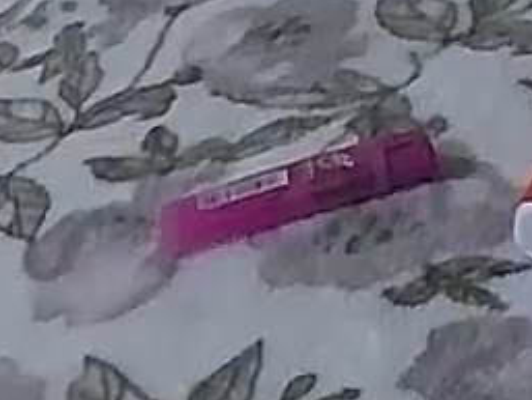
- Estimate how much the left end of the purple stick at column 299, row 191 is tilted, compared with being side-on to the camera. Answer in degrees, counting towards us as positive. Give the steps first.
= Ends: left column 159, row 238; right column 440, row 148
Axis, right to left (right, down, forward): [-0.95, 0.31, 0.03]
Result: 0
